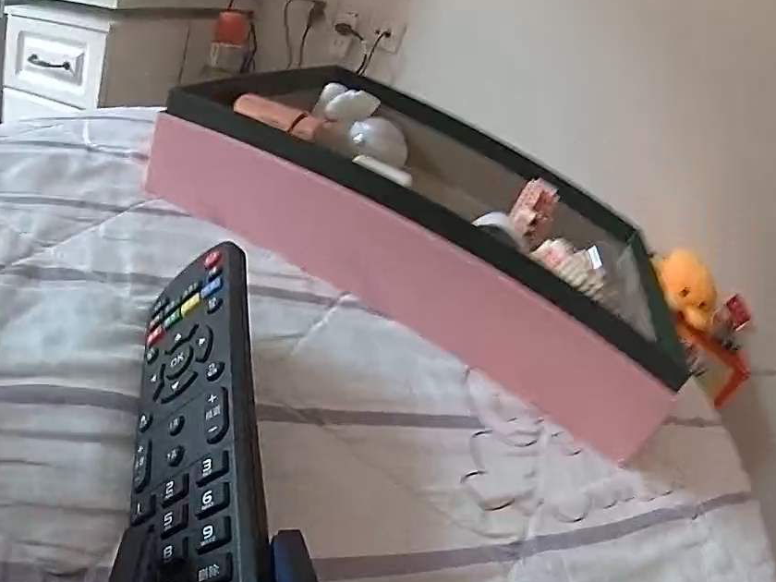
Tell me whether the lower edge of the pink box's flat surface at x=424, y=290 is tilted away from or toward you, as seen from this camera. Away
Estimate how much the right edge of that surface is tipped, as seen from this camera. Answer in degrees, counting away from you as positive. -13
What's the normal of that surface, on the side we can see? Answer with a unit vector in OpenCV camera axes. (-0.27, 0.32, -0.91)
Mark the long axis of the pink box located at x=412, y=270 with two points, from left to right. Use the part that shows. x=148, y=138 and x=652, y=437
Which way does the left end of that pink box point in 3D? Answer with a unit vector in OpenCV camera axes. (-0.86, -0.50, 0.08)
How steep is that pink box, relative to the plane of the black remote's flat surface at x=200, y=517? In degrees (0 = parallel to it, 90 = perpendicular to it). 42°
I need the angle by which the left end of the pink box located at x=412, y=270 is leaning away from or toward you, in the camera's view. Away by 4°
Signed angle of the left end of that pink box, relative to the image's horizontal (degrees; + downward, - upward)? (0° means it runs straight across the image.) -31
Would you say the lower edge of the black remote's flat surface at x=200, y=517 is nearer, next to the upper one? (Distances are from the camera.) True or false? True
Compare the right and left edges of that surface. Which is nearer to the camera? Right
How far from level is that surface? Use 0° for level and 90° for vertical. 54°
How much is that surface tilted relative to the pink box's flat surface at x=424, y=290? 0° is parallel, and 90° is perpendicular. 59°
